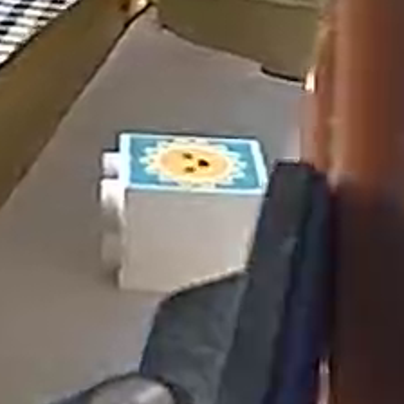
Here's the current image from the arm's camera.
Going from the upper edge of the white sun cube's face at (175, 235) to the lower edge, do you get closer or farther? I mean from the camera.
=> Farther.
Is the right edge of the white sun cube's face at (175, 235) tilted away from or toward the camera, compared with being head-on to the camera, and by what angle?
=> 3 degrees away.
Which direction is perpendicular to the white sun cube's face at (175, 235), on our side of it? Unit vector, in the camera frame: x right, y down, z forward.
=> x=0.07, y=0.45, z=-0.89
